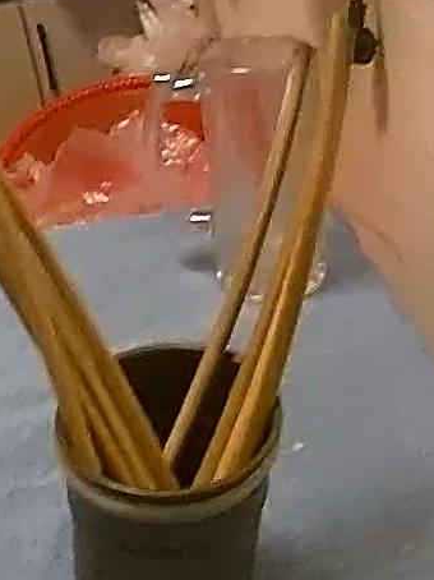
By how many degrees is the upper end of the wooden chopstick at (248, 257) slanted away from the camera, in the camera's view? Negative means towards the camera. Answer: -2
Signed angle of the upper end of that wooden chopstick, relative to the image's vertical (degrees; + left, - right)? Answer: -18
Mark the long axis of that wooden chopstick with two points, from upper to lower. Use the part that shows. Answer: (306, 44) and (166, 464)
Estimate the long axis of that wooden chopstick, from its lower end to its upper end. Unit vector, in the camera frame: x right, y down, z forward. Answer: [0.36, -0.93, -0.08]
